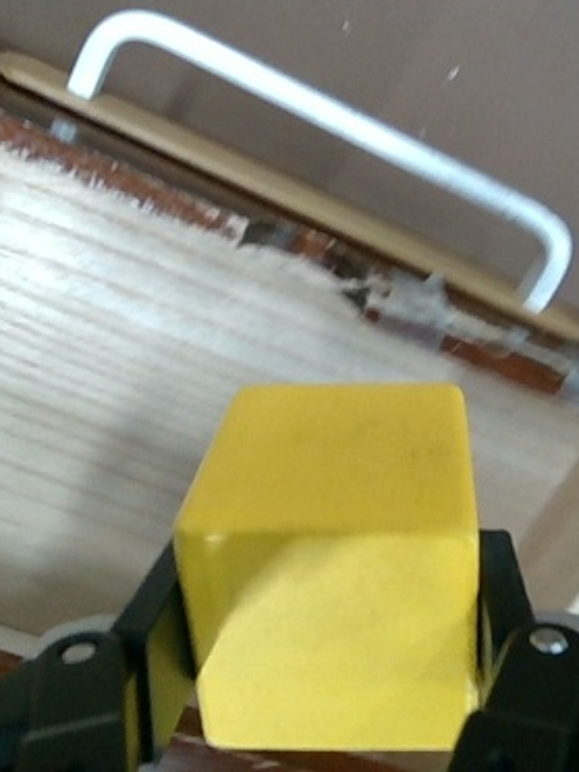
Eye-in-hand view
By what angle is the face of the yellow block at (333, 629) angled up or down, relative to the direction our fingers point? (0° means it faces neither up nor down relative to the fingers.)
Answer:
10 degrees down
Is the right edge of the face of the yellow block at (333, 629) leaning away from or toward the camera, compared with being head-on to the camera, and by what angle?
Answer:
10 degrees toward
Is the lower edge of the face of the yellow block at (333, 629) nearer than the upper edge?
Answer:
no
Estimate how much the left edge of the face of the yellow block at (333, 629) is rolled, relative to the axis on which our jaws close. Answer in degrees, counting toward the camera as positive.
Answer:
-5
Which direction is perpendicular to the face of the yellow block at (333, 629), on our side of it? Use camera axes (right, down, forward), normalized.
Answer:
[-0.19, 0.40, -0.90]
